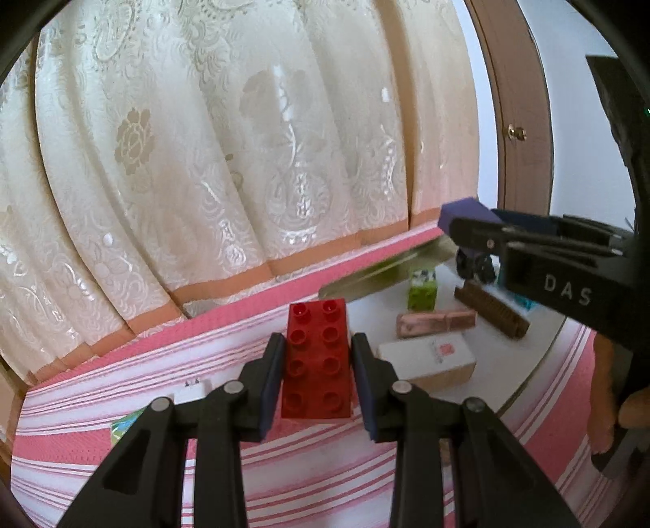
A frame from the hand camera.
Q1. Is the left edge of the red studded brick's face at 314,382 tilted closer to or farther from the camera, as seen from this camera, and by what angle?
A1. Farther from the camera by 12 degrees.

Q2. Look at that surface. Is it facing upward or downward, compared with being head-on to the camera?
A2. Upward.

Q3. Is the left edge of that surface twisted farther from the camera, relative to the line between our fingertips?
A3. Yes.

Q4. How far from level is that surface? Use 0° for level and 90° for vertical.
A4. 17 degrees.

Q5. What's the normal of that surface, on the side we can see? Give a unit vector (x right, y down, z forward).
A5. x=-0.16, y=-0.66, z=-0.73

